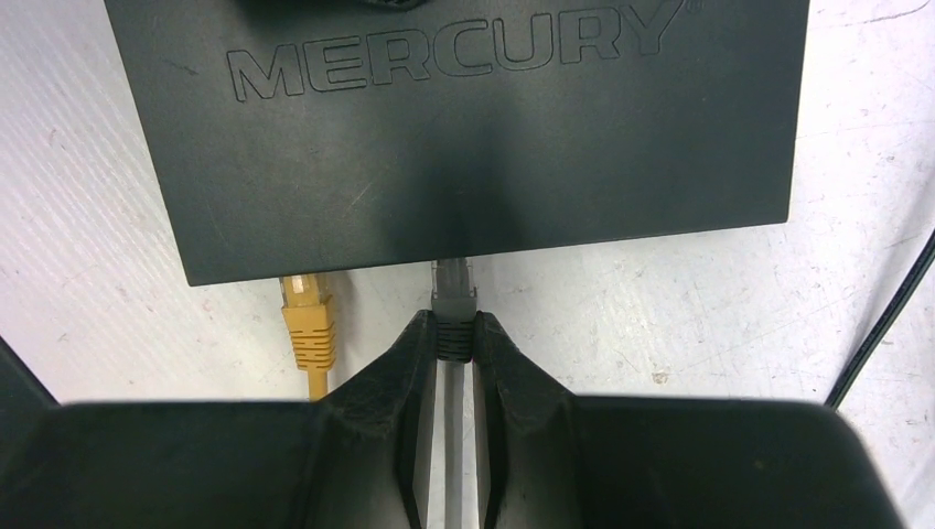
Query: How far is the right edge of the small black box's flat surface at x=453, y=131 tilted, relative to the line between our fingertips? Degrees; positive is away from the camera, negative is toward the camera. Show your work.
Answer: Normal (right, down, forward): [0.06, 0.32, -0.95]
Line between the fingertips: [1.00, 0.00, 0.01]
Result: 3
